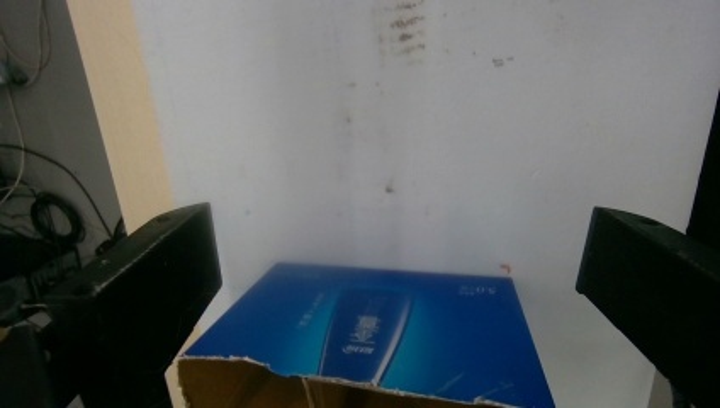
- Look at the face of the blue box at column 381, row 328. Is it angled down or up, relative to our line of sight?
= Up
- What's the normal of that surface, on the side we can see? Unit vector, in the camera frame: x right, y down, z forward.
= (-0.02, -0.96, -0.28)
